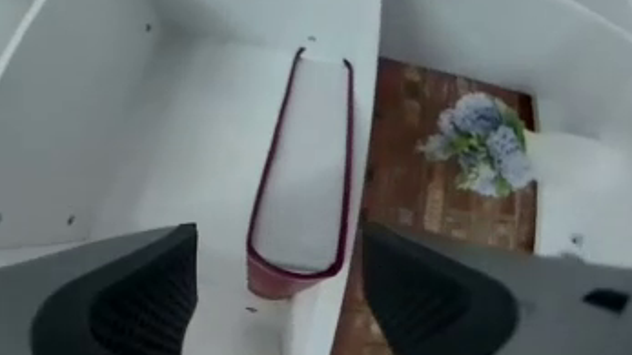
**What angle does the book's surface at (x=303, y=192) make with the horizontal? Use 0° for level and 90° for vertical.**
88°

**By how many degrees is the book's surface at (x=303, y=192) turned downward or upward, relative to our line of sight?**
Up by 22°

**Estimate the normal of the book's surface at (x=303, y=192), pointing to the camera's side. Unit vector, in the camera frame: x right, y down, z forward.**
(0.16, -0.41, -0.90)

